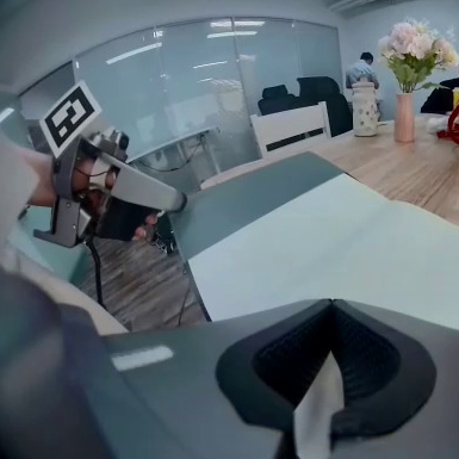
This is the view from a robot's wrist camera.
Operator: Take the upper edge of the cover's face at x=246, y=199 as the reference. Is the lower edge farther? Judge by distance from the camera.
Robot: Nope
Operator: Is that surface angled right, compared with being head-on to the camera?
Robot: Nope
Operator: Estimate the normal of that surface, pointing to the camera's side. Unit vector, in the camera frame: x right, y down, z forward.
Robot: x=-0.36, y=-0.59, z=-0.72
